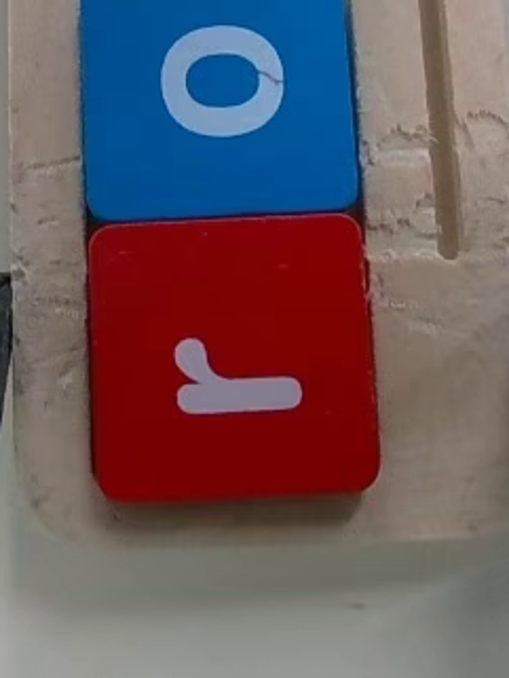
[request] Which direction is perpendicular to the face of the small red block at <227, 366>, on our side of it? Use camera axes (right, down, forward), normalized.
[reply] [0.04, -0.02, -1.00]
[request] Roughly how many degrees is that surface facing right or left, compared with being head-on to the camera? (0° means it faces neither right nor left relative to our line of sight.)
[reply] 0°
